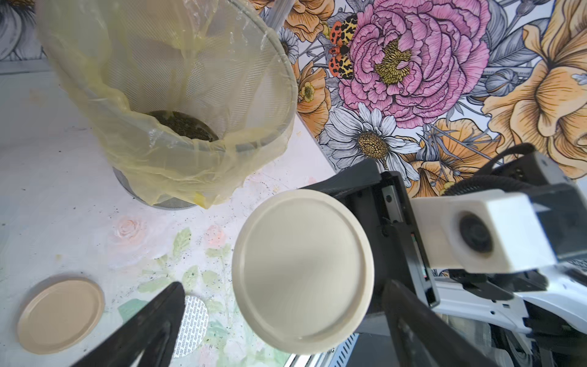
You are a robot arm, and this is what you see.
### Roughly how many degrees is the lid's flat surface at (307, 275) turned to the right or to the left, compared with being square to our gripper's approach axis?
To the left by 1°.

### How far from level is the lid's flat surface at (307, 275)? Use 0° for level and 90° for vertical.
34°.

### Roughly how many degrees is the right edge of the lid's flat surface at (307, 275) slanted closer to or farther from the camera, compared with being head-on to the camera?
Farther from the camera by 4°.

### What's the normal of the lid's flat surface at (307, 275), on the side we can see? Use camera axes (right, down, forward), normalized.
[0.01, -0.25, -0.97]

